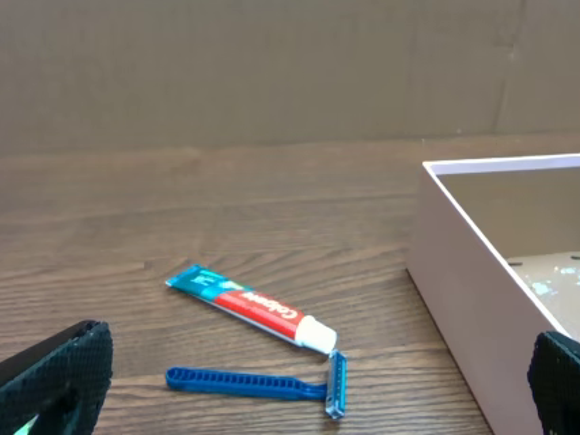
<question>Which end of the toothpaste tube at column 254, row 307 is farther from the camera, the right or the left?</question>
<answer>left</answer>
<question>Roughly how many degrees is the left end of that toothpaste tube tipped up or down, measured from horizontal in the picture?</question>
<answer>26 degrees up</answer>
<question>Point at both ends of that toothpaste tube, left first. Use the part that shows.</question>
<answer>column 173, row 268 and column 334, row 345</answer>
